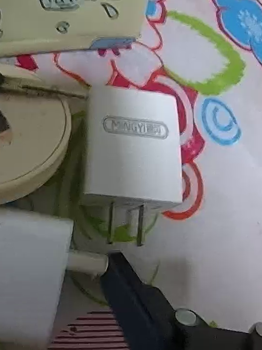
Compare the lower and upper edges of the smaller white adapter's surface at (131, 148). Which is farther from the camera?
upper
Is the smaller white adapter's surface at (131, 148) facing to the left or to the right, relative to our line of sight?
right
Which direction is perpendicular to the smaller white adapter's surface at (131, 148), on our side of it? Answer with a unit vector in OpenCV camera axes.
(0.28, -0.24, -0.93)
